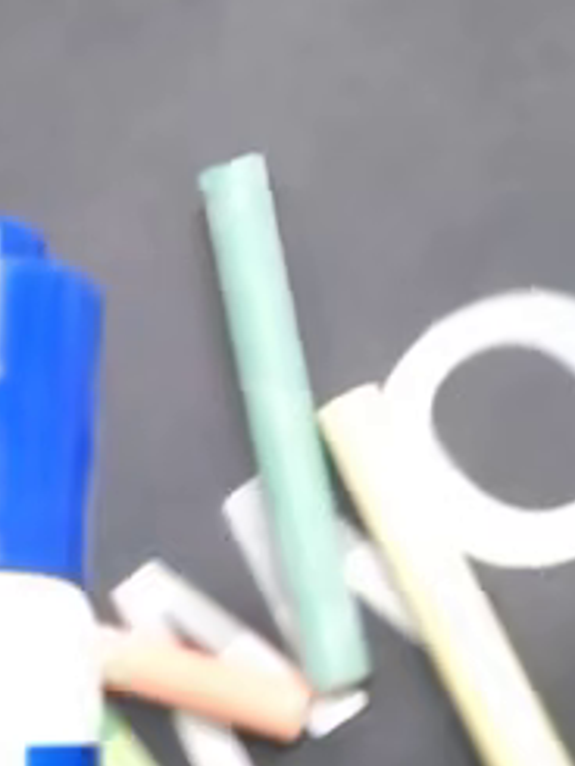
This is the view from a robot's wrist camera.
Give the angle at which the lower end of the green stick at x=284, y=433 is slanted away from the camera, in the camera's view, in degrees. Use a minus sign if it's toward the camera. -2
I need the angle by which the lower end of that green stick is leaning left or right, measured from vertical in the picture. right by 11 degrees
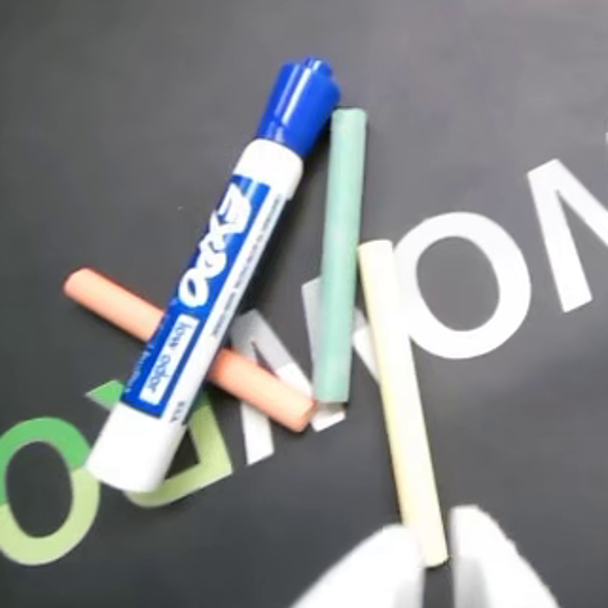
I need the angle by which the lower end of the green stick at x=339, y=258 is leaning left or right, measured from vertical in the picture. left by 4 degrees
